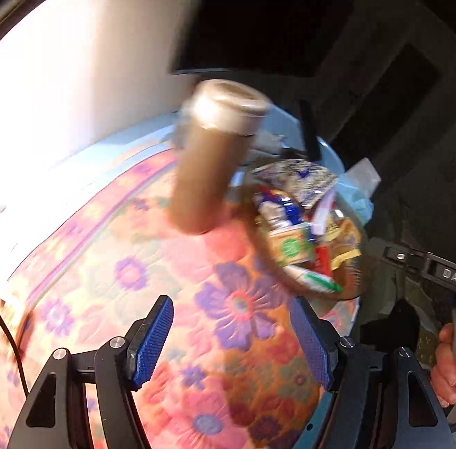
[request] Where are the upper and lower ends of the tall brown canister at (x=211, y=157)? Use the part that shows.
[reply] (x=234, y=81) and (x=191, y=234)
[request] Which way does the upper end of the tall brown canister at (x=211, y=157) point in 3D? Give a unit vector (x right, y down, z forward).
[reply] (0.27, -0.58, -0.77)
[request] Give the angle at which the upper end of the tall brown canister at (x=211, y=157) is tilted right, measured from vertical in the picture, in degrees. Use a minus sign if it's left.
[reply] 16
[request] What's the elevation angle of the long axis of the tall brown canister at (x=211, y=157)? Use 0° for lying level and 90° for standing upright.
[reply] 86°.
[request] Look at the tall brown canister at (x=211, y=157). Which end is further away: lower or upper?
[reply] The lower end.
